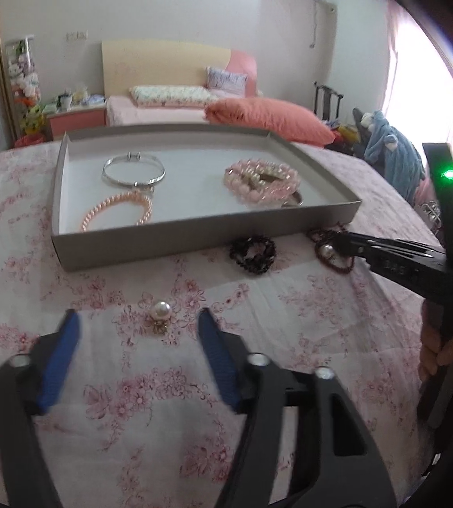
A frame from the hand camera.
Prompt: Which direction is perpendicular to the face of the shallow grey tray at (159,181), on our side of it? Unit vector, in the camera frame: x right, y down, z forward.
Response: [0.27, -0.66, -0.70]

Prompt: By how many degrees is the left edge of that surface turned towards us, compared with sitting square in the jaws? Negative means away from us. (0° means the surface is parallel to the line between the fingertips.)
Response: -1

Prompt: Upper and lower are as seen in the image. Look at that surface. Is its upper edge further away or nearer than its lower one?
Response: Further away

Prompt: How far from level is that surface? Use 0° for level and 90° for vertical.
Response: 1°

